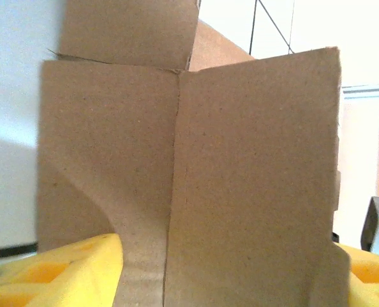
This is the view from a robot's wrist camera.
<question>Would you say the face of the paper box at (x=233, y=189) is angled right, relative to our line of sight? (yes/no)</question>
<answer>No.</answer>
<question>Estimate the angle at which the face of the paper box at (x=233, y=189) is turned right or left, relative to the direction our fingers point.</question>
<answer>Left by 35°.</answer>
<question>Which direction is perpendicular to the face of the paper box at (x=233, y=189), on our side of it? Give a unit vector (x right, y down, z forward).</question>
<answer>[-0.58, 0.04, -0.81]</answer>
